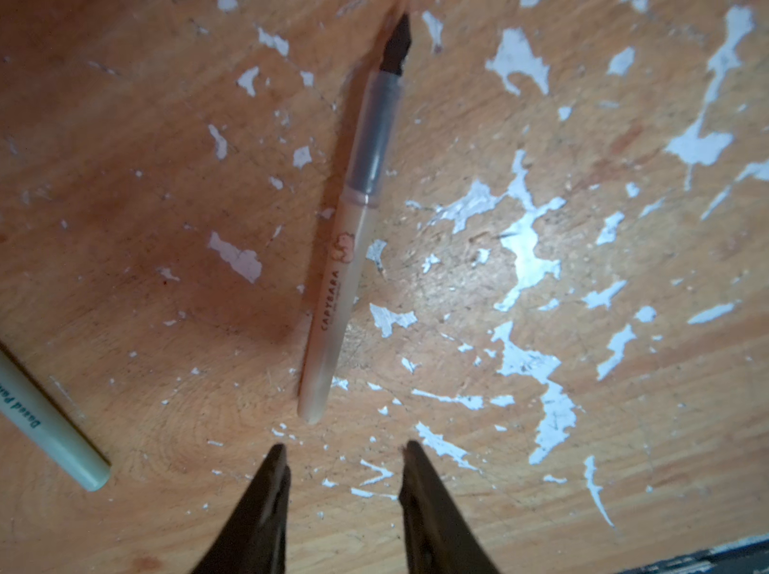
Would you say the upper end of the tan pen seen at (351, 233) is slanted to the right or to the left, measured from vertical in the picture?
Right

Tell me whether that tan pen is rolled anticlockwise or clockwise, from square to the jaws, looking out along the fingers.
Clockwise

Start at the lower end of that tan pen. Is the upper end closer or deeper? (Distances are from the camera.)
Closer

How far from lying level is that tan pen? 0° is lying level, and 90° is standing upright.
1°

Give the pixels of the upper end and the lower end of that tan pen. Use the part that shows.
(402, 13) and (307, 422)

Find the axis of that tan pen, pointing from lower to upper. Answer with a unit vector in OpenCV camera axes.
x=0.27, y=-0.89, z=-0.36

